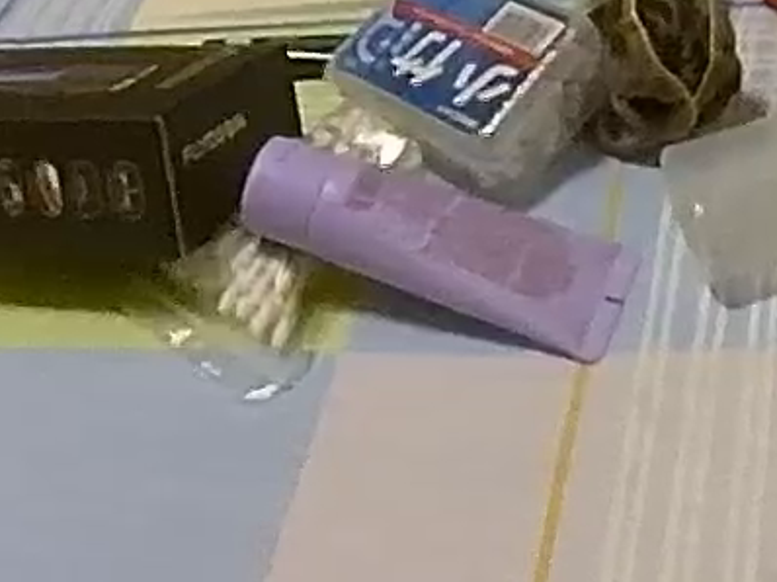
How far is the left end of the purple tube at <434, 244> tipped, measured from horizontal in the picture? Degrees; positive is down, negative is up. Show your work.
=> Ends: left <249, 174>; right <620, 314>
Result: -21
